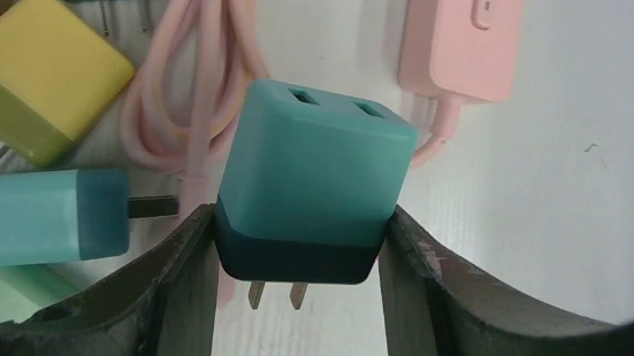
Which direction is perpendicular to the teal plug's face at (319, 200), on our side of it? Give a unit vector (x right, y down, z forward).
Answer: [0.26, 0.45, -0.86]
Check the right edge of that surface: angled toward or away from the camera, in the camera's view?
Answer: away from the camera
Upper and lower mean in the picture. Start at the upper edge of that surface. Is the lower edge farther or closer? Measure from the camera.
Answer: farther
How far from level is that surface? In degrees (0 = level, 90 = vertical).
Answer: 25 deg
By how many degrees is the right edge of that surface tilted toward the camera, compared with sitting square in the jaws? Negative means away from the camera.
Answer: -14
